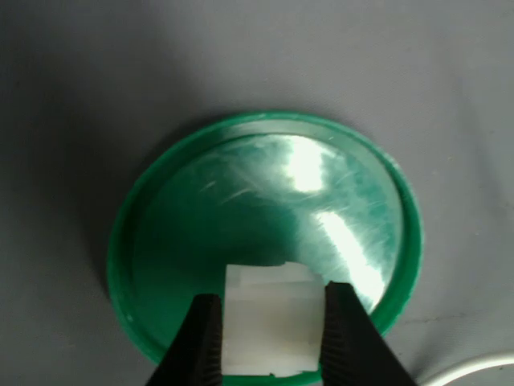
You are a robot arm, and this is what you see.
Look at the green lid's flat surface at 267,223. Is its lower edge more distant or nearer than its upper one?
more distant
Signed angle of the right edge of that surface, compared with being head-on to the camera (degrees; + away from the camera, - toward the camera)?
7
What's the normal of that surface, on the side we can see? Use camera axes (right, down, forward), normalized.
x=0.09, y=0.38, z=-0.92
